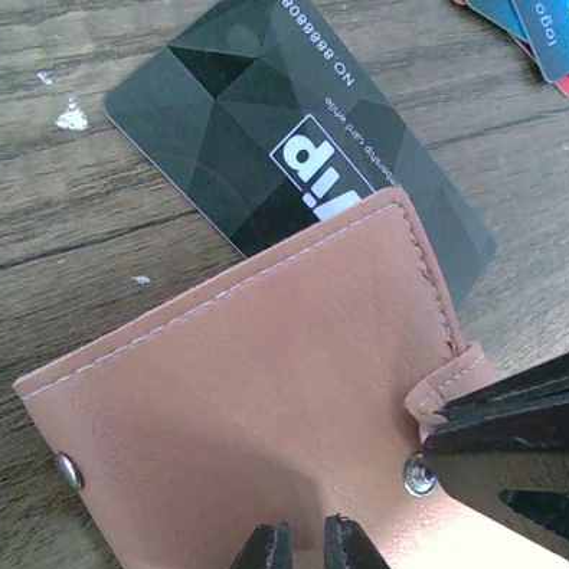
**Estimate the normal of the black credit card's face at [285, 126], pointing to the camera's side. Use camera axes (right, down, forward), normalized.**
(0.43, -0.15, -0.89)

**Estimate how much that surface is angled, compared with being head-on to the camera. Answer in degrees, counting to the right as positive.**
28

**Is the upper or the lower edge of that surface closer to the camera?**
lower

